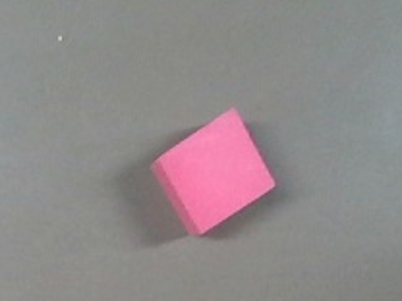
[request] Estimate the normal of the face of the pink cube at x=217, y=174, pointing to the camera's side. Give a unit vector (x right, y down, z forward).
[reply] (0.11, -0.10, -0.99)
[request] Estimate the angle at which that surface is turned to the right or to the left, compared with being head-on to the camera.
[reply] 7 degrees right
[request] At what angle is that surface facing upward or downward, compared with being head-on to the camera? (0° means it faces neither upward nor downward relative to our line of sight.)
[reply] 4 degrees up
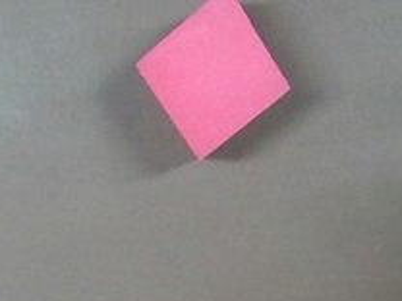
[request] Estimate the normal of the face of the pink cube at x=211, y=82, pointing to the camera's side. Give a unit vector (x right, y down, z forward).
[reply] (-0.02, 0.04, -1.00)
